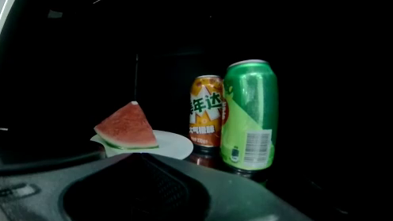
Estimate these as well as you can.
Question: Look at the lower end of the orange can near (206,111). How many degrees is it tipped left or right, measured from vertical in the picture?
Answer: 2 degrees left

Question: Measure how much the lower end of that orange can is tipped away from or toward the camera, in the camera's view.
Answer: 3 degrees away

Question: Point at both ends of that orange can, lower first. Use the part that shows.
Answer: (203,147) and (206,75)

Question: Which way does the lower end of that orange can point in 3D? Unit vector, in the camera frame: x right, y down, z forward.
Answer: x=-0.04, y=1.00, z=0.04

